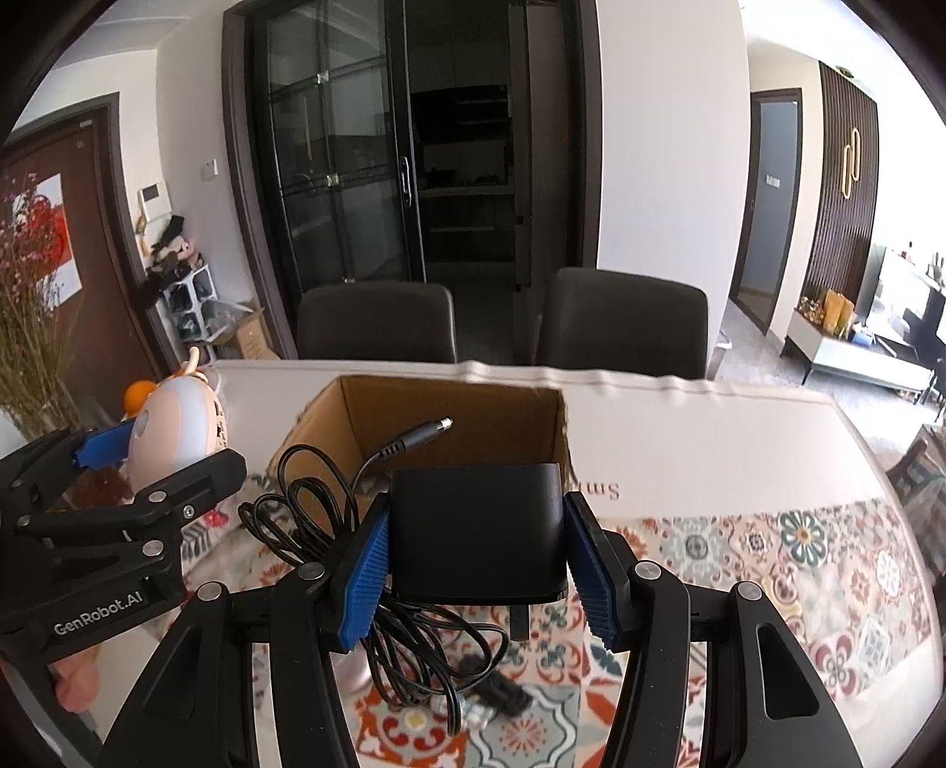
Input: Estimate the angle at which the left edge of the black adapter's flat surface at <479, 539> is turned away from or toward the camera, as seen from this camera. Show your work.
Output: Normal (right, down, forward): [-0.07, -0.40, -0.91]
Result: Away from the camera by 3°
